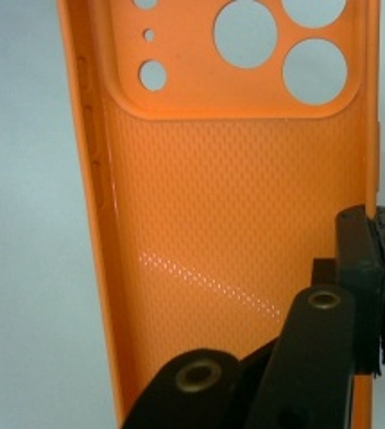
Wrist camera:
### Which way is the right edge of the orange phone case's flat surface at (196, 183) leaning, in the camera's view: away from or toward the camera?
toward the camera

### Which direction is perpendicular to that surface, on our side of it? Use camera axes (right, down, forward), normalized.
x=-0.32, y=0.20, z=-0.92

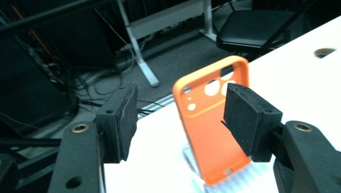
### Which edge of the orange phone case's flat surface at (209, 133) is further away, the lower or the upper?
the lower edge

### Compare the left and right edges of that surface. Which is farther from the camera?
the right edge

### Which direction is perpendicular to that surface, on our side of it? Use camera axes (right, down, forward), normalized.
x=0.35, y=0.37, z=-0.86

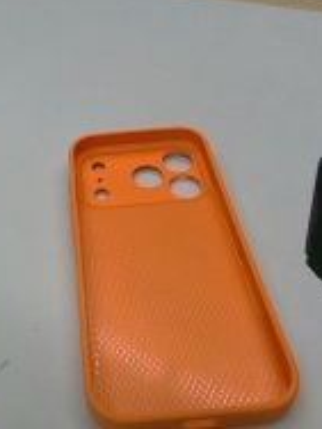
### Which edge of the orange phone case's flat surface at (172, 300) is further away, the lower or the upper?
the upper edge

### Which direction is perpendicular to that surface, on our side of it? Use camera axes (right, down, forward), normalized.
x=0.02, y=-0.68, z=-0.73

